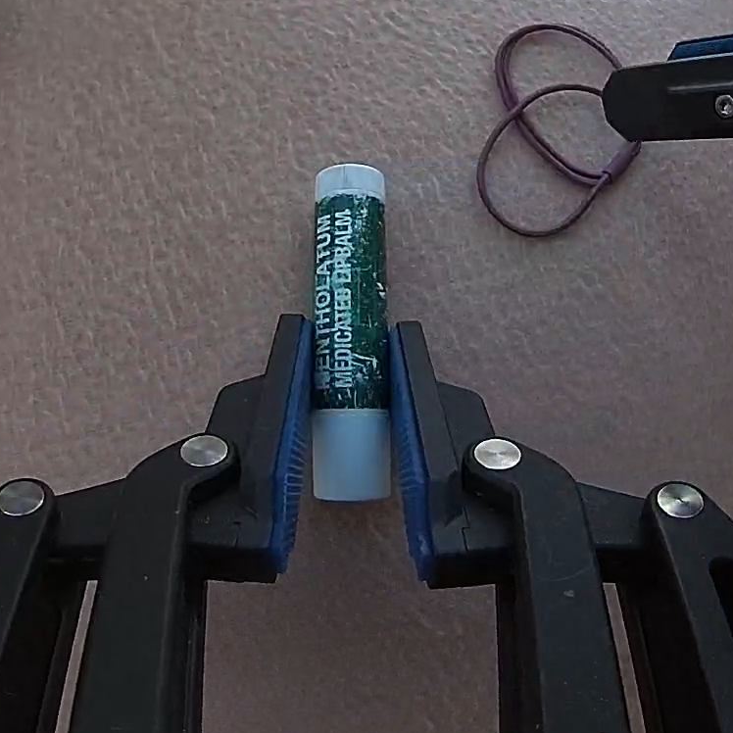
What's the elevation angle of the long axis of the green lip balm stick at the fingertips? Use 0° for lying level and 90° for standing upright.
1°
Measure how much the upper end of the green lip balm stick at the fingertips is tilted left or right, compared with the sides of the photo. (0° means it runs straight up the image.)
0°
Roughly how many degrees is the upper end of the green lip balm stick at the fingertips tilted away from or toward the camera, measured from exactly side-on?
Away by 10°
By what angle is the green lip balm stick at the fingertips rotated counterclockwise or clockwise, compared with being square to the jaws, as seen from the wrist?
Counterclockwise by 1°
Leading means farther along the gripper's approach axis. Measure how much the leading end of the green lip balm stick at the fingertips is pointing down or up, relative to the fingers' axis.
Up by 50°
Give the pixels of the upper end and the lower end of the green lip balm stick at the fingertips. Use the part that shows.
column 348, row 164 and column 350, row 501
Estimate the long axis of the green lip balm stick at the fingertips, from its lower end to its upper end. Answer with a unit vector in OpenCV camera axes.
x=-0.01, y=-0.99, z=0.11
